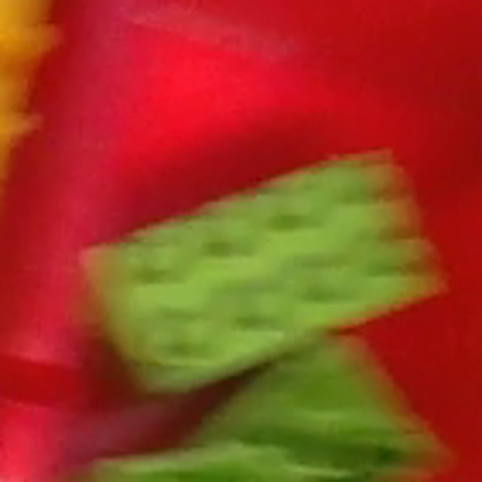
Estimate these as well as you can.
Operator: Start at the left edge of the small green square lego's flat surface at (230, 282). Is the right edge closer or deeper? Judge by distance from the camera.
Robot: deeper
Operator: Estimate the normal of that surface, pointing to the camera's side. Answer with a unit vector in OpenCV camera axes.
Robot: (0.47, -0.28, -0.83)
